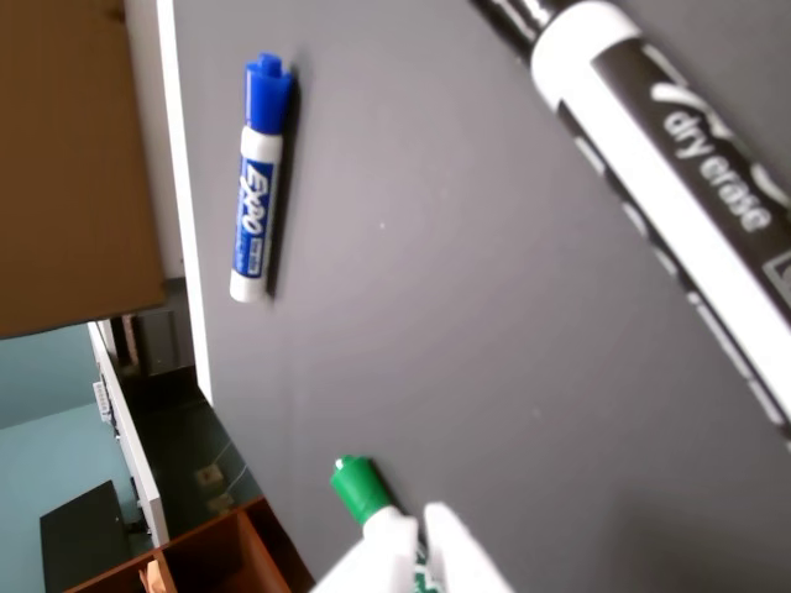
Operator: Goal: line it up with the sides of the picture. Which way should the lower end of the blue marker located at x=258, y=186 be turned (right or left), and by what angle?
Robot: Turn it 6° right.
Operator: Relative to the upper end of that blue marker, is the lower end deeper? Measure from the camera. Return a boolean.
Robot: True
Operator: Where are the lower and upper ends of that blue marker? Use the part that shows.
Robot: x=246, y=302 and x=271, y=54
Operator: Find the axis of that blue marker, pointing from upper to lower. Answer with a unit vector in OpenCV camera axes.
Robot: x=-0.30, y=0.69, z=0.66
